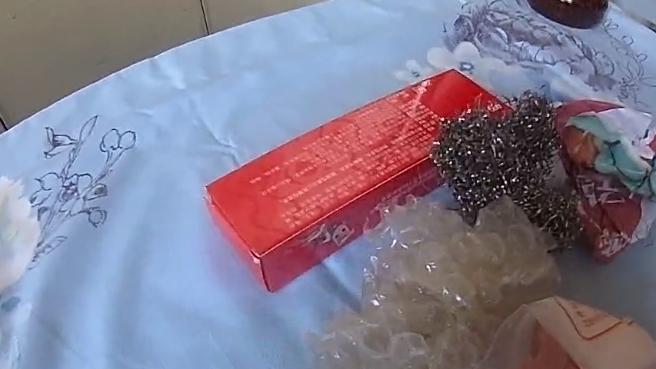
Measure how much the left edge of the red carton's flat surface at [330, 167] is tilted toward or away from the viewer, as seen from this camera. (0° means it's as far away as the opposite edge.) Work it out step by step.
Normal (right, down, forward): (0.00, -0.66, -0.75)
Result: 0 deg

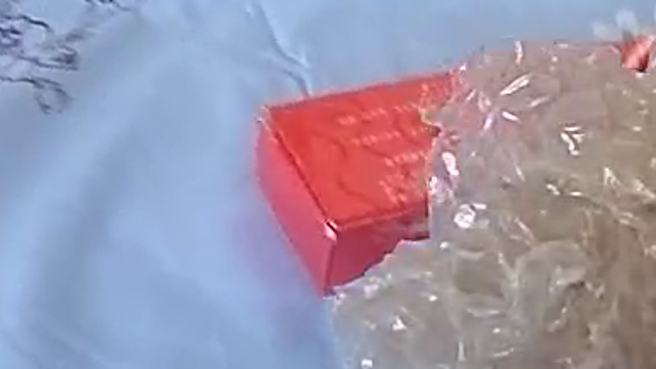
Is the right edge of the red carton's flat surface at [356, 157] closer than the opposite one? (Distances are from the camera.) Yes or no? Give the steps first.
Normal (right, down, forward): (0.11, -0.67, -0.73)
Result: no

